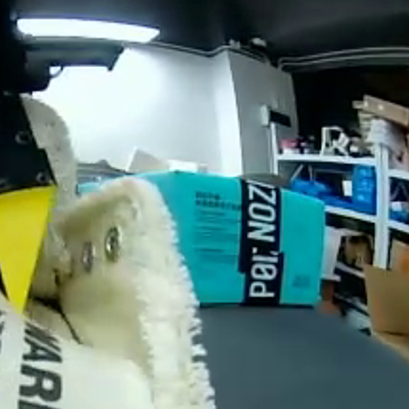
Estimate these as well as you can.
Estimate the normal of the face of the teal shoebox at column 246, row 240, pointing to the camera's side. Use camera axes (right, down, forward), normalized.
[0.54, 0.03, -0.84]
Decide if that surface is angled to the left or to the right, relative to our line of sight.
to the right
